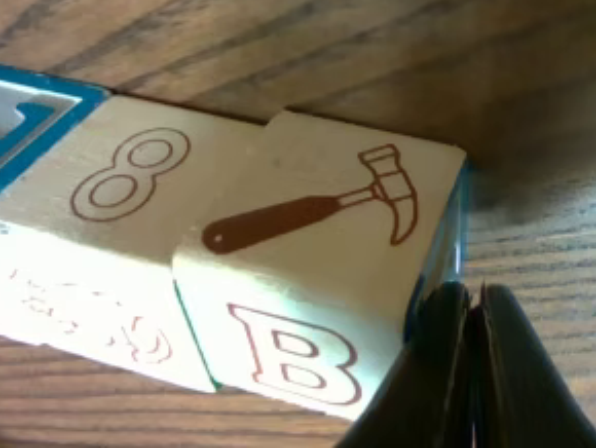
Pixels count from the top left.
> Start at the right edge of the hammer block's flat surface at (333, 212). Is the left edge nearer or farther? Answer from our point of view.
farther
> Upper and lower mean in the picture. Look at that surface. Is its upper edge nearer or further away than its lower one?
further away
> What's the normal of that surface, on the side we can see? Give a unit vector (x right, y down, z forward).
x=-0.14, y=-0.67, z=-0.73
